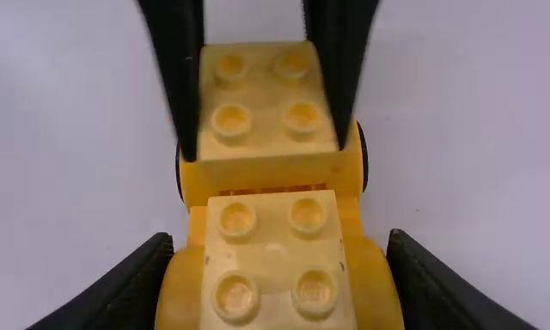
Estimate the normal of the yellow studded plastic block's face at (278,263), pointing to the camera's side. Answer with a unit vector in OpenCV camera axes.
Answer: [-0.03, -0.43, -0.90]
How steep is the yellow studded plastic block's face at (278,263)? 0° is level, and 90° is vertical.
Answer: 5°
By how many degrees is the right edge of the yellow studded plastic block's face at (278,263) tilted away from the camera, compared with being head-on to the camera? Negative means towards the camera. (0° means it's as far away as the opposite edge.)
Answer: -1
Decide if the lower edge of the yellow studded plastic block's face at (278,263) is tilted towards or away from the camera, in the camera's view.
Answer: towards the camera
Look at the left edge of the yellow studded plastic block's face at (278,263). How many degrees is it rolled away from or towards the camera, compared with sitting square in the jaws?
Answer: away from the camera by 1°
